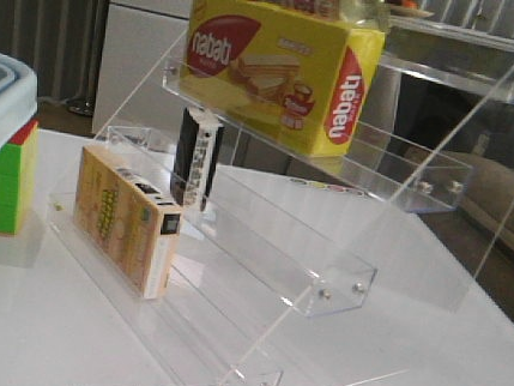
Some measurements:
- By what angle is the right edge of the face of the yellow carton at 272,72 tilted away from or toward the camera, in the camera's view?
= toward by 48 degrees
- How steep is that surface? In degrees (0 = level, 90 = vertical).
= 88 degrees
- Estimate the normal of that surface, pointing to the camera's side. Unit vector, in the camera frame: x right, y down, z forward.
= x=-0.75, y=0.05, z=-0.66
